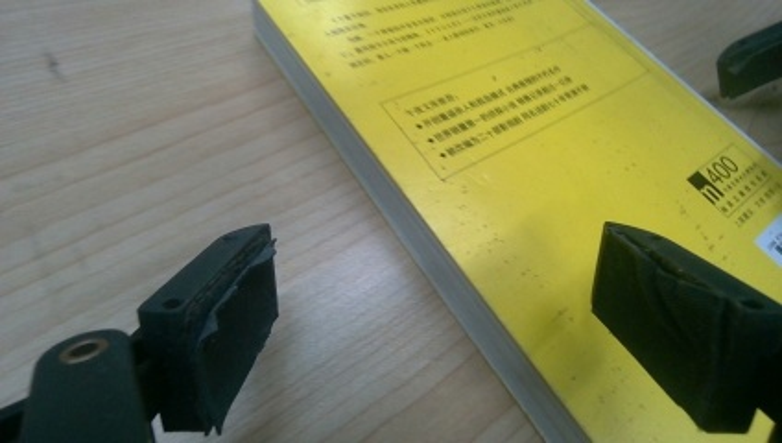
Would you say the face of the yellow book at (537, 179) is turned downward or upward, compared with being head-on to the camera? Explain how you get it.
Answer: Normal (right, down, forward): x=0.16, y=-0.45, z=-0.88
Result: Up
